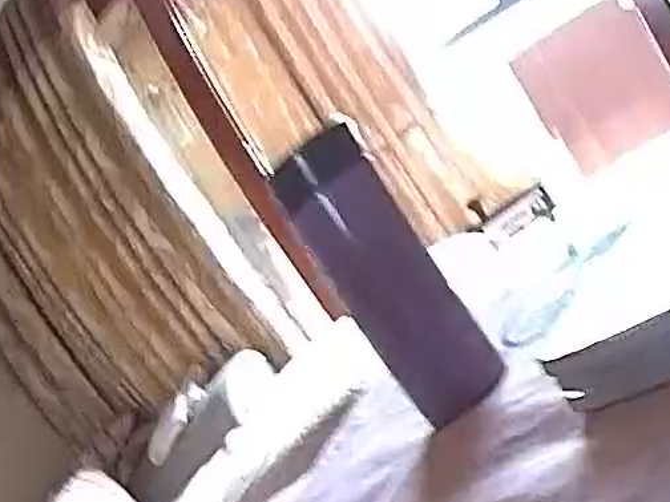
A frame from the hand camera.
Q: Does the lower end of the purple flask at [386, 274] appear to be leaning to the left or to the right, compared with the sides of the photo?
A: right
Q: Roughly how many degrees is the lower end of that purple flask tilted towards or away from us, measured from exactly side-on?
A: 0°
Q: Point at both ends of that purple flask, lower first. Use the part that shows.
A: [476, 404] and [305, 142]
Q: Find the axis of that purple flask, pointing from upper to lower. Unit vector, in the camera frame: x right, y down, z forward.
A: (0.59, 0.81, -0.06)
